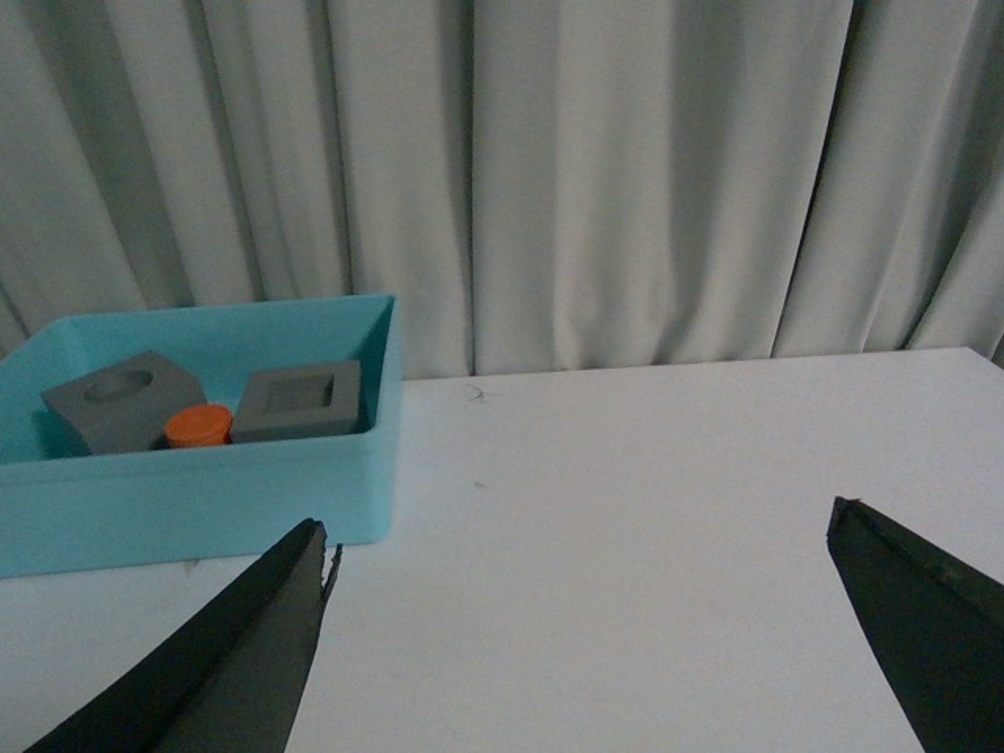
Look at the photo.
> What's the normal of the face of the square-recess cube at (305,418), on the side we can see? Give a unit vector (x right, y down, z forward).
x=-0.03, y=-0.86, z=-0.51
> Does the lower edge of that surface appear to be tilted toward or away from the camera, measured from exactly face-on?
toward
